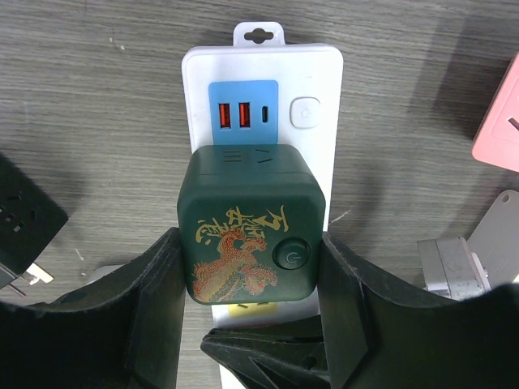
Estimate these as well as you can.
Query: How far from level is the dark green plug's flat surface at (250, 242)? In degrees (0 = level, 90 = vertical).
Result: 2 degrees
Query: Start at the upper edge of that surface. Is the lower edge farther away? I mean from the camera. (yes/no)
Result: yes
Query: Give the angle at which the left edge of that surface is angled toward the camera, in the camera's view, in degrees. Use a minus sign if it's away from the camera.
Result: 4
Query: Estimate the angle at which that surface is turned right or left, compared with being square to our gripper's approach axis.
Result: right by 5 degrees
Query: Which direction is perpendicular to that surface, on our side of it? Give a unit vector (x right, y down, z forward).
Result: (0.09, 0.41, -0.91)
